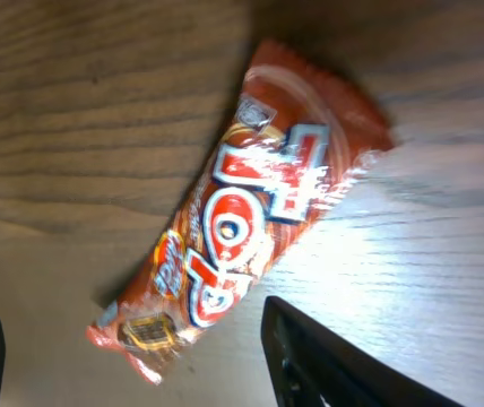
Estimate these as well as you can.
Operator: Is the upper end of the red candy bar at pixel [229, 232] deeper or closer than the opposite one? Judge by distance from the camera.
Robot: closer
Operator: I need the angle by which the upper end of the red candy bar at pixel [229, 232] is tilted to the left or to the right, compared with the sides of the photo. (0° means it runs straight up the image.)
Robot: 40 deg to the right
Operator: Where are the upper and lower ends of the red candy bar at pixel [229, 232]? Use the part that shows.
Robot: [353, 84] and [118, 364]
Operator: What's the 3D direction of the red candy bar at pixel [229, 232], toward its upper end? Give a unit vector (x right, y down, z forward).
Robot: (0.55, -0.71, -0.44)
